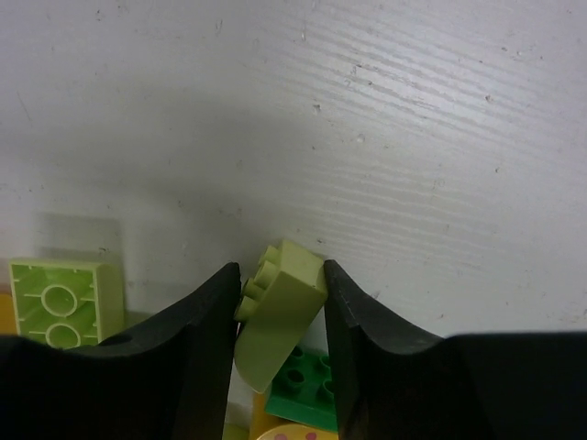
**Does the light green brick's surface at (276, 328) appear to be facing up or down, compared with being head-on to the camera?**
down

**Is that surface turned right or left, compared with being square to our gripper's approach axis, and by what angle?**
3° right

